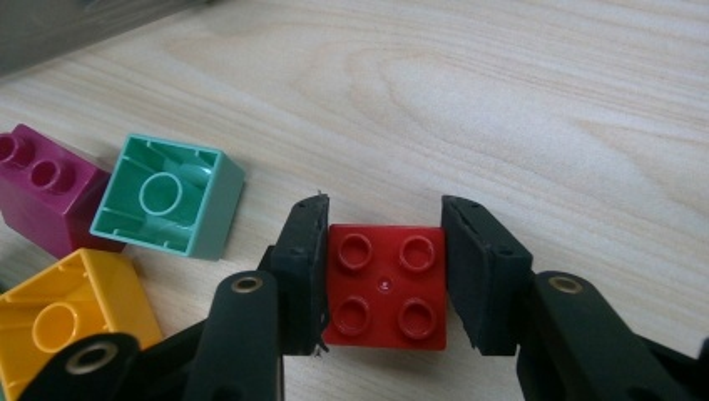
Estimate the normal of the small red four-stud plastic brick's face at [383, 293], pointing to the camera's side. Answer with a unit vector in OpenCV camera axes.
x=-0.09, y=-0.23, z=-0.97
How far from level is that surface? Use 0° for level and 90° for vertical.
1°
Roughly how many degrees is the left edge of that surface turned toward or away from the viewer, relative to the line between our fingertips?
away from the viewer by 6°
